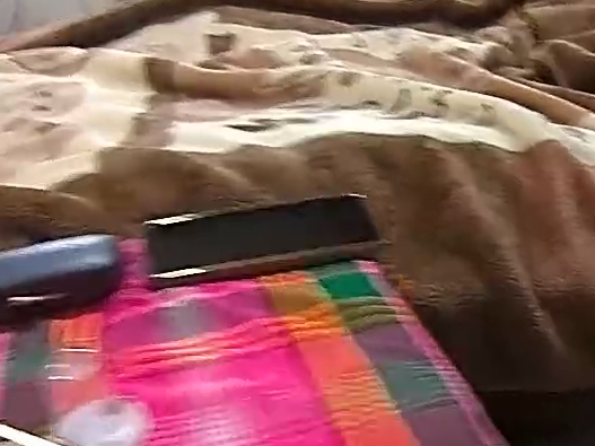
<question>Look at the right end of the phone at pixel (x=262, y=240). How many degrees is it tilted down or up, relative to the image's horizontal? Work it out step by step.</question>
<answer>Ends: right (x=379, y=223); left (x=145, y=260)
Result: 9° up</answer>
